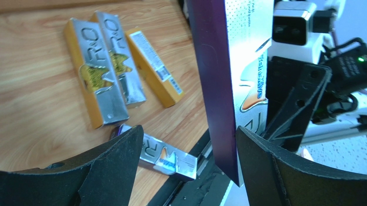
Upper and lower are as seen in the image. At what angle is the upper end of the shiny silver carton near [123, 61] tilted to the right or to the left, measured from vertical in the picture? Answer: Left by 19 deg
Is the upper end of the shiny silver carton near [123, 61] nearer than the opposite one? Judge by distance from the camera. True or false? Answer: False
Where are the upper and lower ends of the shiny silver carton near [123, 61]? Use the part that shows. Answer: [105, 9] and [138, 105]
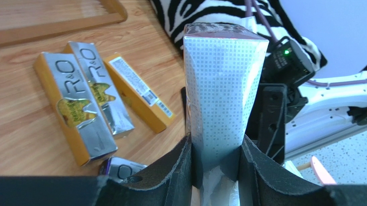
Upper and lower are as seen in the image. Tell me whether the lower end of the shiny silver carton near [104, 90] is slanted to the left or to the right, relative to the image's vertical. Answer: Right
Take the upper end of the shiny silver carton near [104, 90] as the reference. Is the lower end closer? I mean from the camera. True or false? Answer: True
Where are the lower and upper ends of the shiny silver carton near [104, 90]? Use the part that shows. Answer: [126, 135] and [79, 38]
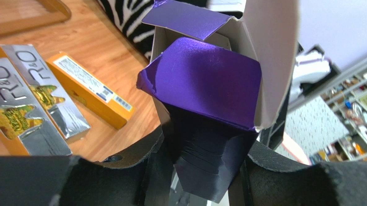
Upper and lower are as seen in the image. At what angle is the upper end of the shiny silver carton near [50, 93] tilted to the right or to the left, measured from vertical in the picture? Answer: Left by 36 deg
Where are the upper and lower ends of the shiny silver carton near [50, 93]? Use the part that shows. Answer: [13, 42] and [82, 137]
